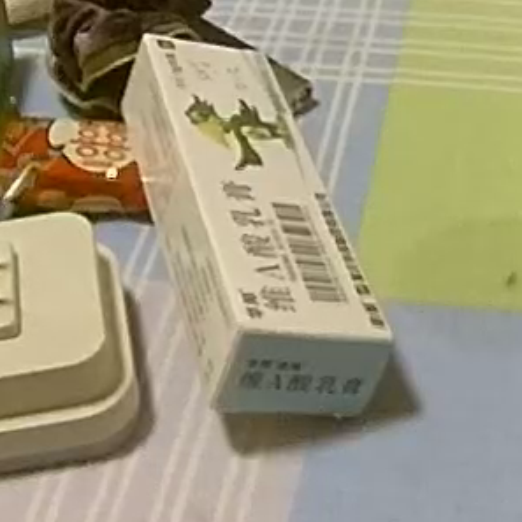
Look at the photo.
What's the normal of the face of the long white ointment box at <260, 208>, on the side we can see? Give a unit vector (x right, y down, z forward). [0.30, -0.76, -0.57]
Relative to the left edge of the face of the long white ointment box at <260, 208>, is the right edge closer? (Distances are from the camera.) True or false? False.
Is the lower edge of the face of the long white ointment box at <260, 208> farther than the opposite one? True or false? False.
